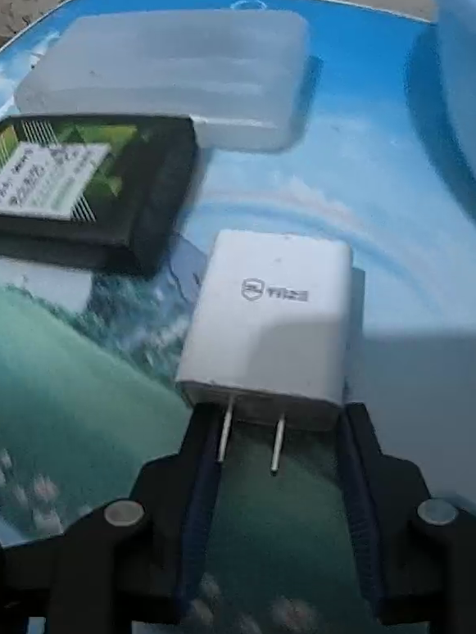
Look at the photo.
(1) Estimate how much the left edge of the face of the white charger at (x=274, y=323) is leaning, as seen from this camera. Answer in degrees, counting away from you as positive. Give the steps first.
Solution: Normal (right, down, forward): x=-0.12, y=-0.48, z=-0.87
Result: 4
